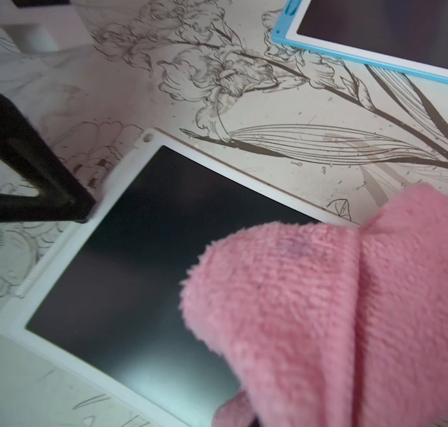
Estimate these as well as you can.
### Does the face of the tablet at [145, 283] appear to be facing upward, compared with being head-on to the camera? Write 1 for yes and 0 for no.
1

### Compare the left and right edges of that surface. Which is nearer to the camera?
Right

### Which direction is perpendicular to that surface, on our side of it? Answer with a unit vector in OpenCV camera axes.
x=-0.39, y=-0.33, z=-0.86

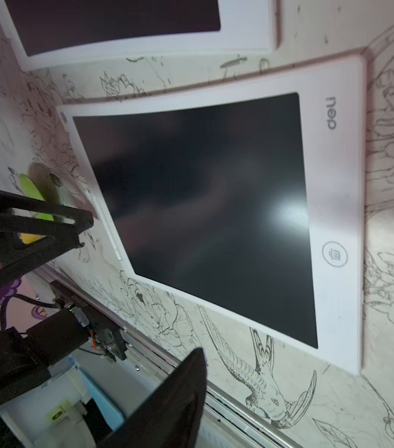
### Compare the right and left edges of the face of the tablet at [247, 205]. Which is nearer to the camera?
Right

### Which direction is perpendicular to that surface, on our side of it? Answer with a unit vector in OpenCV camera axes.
x=-0.73, y=0.41, z=-0.54

